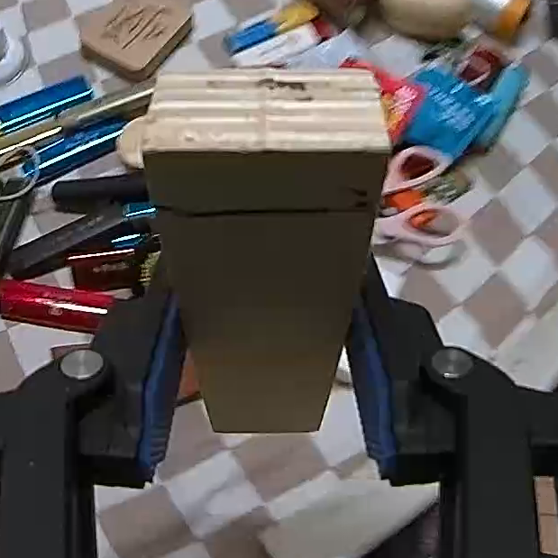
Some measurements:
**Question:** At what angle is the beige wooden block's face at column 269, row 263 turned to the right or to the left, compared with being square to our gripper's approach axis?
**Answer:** 1 degree to the right

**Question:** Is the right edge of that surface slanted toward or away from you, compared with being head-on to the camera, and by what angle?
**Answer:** 3 degrees away from me

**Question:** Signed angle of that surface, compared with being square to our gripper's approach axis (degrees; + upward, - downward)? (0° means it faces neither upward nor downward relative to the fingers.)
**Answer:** -24

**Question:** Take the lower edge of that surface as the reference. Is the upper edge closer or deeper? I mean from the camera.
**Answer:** closer

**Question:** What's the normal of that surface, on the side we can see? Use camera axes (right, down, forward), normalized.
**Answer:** [0.04, 0.83, -0.56]

